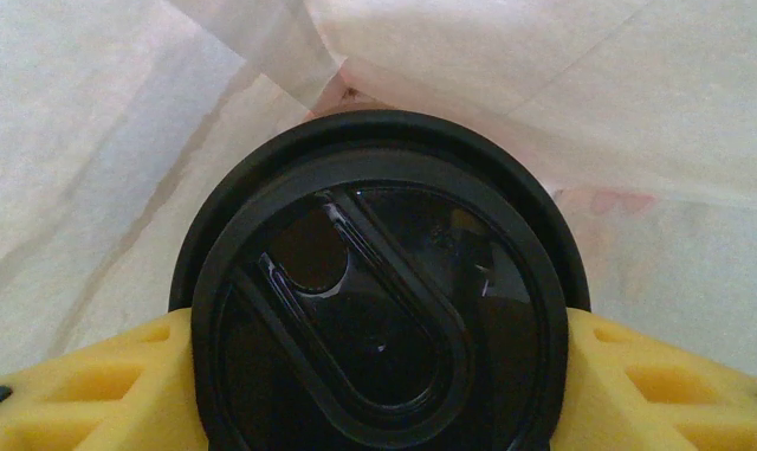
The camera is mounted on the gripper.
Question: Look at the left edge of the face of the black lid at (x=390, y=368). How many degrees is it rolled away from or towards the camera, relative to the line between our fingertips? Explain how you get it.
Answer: Normal (right, down, forward): [0.00, 0.08, -1.00]
Line between the fingertips: [1.00, -0.01, -0.02]
Result: towards the camera by 1°

